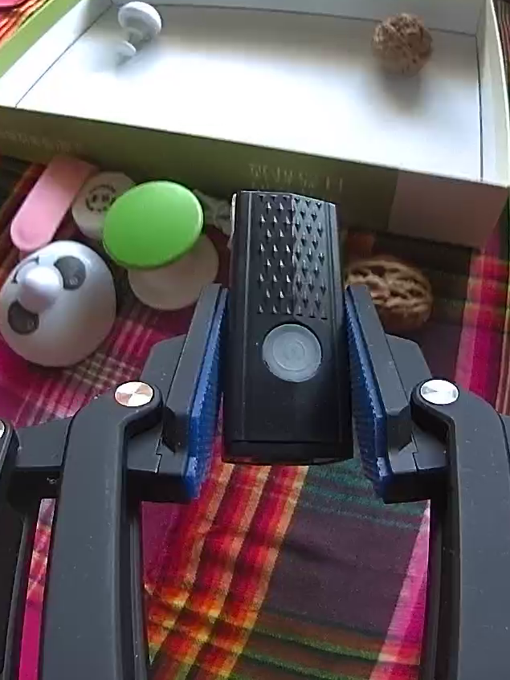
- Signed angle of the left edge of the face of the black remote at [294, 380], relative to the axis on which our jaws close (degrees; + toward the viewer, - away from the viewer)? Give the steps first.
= Normal (right, down, forward): [0.07, -0.20, -0.98]
Line between the fingertips: [1.00, 0.01, -0.04]
Result: 6
